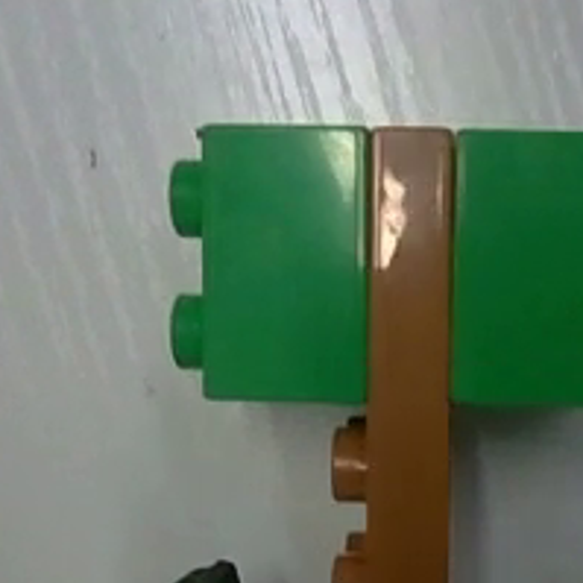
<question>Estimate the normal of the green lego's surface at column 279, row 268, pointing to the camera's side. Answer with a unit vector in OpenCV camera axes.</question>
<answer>[-0.18, -0.02, -0.98]</answer>
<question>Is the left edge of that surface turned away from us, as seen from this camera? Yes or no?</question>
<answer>Yes.</answer>
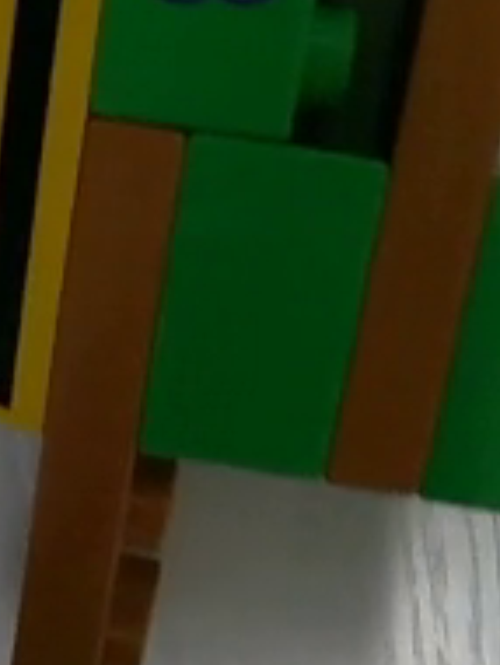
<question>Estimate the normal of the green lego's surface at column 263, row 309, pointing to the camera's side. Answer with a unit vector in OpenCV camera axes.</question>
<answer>[0.02, 0.17, -0.98]</answer>
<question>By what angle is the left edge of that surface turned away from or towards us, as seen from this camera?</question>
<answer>Towards by 1°.</answer>
